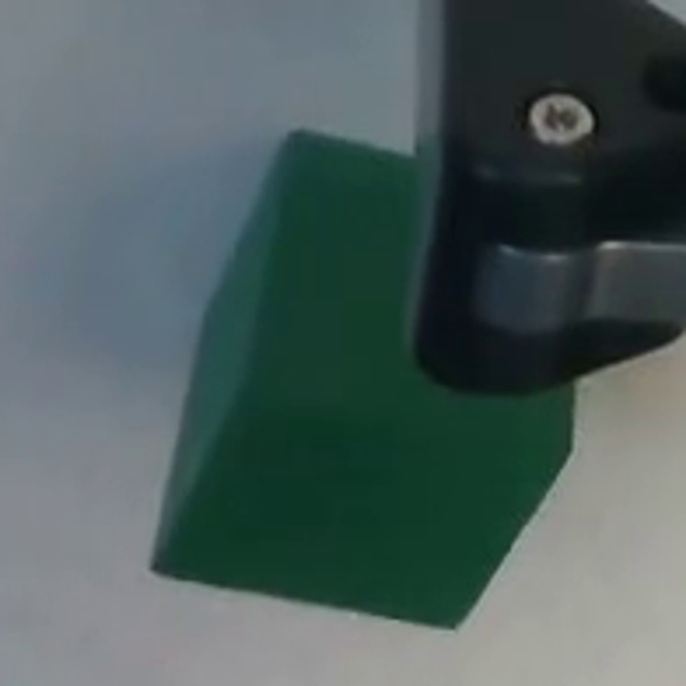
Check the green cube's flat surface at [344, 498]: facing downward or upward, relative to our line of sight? downward
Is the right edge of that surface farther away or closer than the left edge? closer
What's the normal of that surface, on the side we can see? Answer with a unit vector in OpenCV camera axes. [-0.10, 0.77, -0.64]
